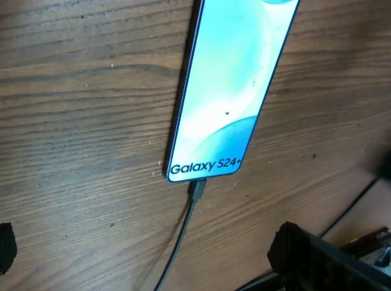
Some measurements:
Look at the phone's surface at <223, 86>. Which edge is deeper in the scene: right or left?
The right edge.
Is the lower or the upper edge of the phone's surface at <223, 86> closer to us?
The upper edge.
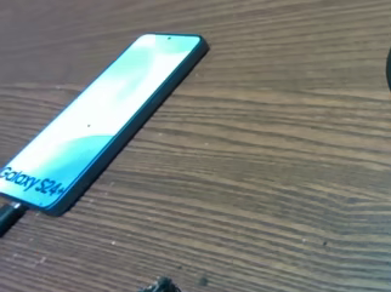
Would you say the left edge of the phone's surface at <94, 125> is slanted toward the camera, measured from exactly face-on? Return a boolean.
False
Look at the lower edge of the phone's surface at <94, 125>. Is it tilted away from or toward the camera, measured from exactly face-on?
Toward the camera.
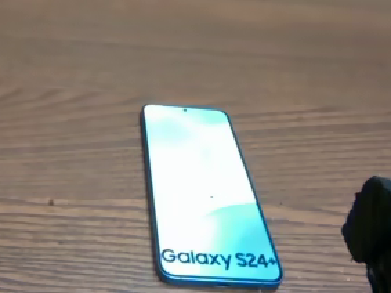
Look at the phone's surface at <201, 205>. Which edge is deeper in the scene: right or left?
The right edge.
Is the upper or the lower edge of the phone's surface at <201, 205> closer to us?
The lower edge.
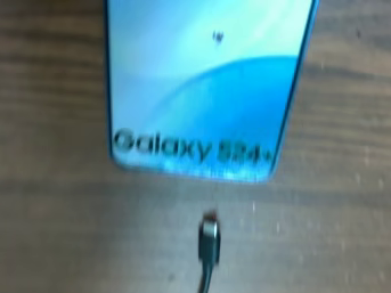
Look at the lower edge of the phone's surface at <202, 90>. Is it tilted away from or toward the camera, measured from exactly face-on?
Away from the camera.
